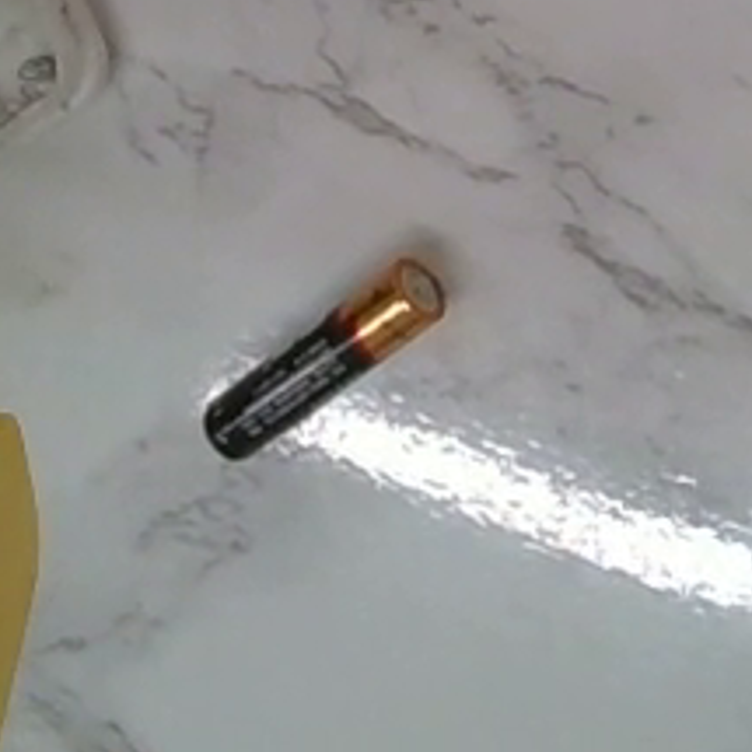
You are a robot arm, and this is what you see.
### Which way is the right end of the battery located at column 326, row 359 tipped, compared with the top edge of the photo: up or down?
Up

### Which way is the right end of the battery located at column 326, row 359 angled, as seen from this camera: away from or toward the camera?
Toward

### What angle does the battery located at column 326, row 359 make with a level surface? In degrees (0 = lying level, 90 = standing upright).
0 deg

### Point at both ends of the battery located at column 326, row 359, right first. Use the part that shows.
column 437, row 279 and column 211, row 442

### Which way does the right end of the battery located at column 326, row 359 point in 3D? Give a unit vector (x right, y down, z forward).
x=0.69, y=-0.46, z=-0.56

